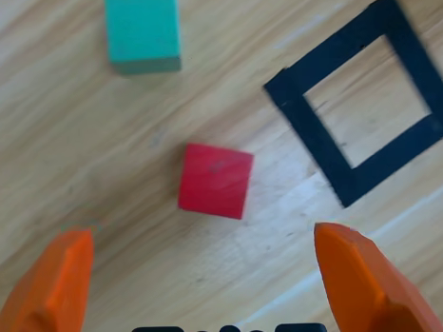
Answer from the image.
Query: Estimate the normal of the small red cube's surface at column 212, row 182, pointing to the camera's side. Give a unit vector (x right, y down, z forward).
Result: x=0.06, y=0.02, z=-1.00
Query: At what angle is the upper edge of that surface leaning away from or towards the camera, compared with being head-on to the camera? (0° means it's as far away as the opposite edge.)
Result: Towards by 3°
